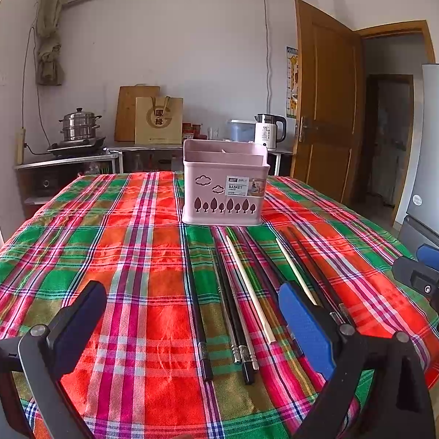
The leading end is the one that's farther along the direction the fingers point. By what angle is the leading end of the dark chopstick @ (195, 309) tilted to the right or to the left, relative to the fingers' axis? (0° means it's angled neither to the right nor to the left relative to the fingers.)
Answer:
6° left
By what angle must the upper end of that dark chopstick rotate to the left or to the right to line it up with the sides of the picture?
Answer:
Turn it 10° right
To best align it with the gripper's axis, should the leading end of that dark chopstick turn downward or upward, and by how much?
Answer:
Turn it 10° down
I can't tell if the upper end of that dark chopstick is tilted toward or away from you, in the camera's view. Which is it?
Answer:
Away
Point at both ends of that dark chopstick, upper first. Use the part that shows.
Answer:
(184, 235) and (208, 381)
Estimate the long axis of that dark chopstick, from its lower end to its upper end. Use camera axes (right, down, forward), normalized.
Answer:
[-0.21, -0.43, 0.88]
